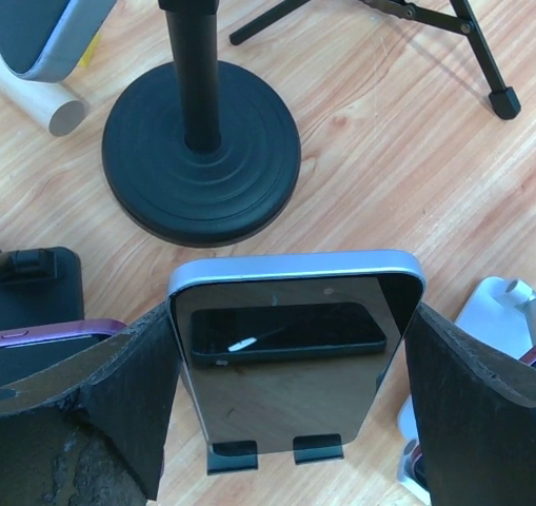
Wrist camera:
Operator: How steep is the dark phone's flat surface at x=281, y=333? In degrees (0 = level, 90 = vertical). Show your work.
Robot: Normal (right, down, forward): (0.06, 0.76, -0.65)
Up: (0.08, -0.21, -0.97)
Result: 62°
